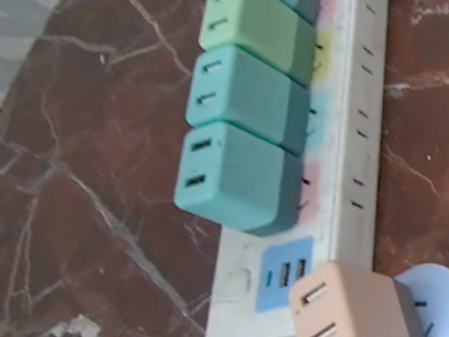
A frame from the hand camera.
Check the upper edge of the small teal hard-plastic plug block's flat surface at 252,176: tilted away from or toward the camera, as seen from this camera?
away

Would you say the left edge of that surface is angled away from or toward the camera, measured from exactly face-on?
toward

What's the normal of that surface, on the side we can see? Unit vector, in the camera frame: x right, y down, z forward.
[0.61, -0.25, -0.75]

